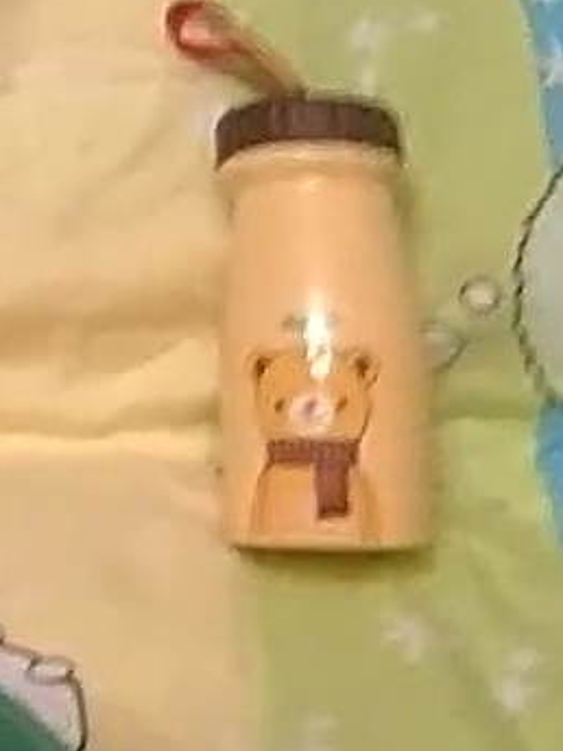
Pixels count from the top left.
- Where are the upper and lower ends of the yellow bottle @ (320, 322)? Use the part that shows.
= (303, 93) and (325, 551)
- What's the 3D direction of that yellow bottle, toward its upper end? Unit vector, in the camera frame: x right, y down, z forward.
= x=-0.01, y=-0.98, z=0.18
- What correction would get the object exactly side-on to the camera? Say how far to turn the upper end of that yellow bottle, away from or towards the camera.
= Turn it towards the camera by 13 deg.
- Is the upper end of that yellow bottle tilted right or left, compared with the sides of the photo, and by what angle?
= Left by 3 deg.
